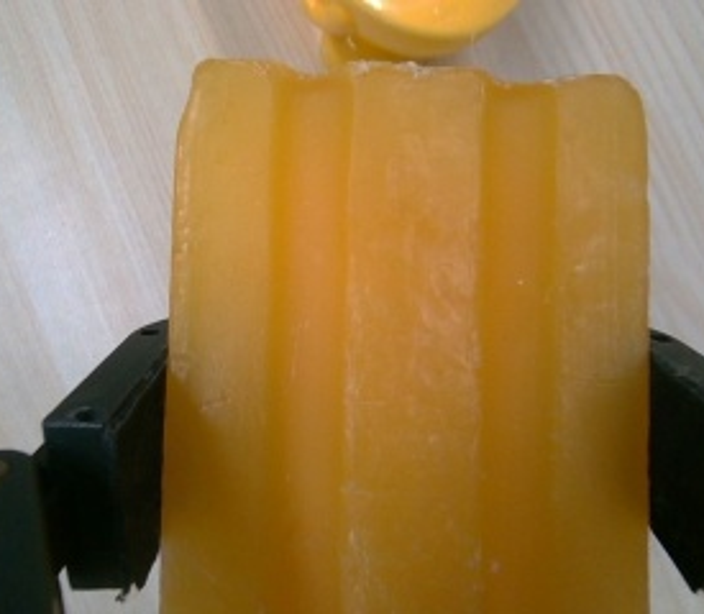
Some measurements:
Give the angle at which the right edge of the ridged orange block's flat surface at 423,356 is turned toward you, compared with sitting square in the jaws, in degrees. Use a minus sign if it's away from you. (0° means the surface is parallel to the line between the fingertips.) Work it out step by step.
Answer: Normal (right, down, forward): x=0.01, y=-0.06, z=-1.00
Line between the fingertips: x=1.00, y=0.01, z=0.03
Result: 1
